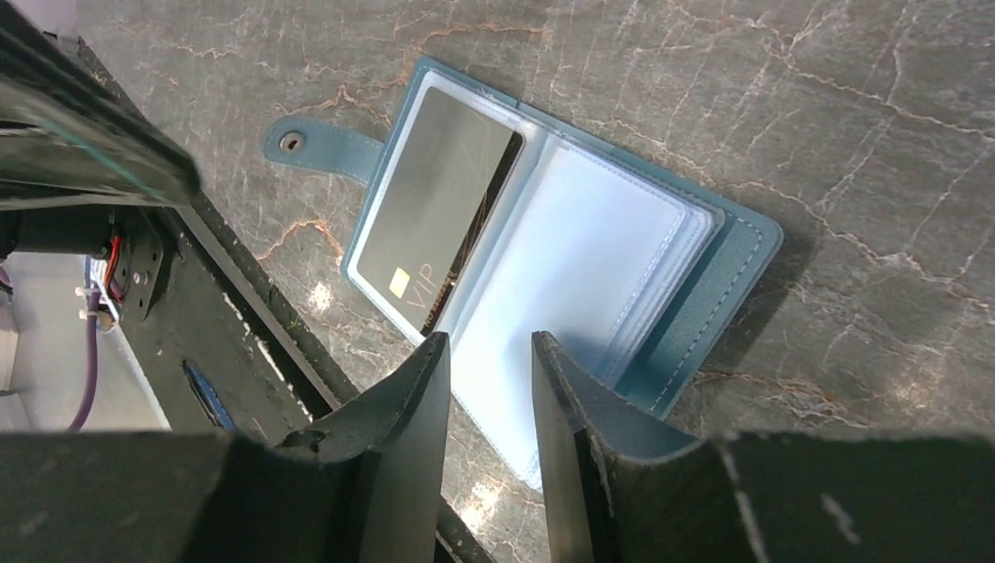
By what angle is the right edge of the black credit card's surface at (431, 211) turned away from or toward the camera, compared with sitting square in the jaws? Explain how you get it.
Normal (right, down, forward): (-0.60, -0.01, -0.80)
Line between the fingertips: (1.00, 0.00, 0.00)
Result: 37° toward
